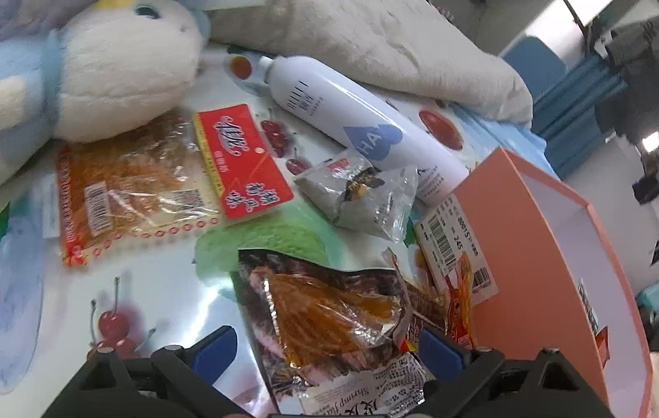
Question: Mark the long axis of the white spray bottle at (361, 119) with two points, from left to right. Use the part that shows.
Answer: (257, 64) and (458, 187)

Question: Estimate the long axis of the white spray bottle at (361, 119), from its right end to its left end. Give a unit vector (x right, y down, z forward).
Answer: x=-0.85, y=-0.52, z=-0.06

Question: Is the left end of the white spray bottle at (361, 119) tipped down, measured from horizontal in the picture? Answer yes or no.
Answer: no

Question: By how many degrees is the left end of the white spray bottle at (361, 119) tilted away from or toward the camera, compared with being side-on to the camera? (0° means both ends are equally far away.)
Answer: 0 degrees

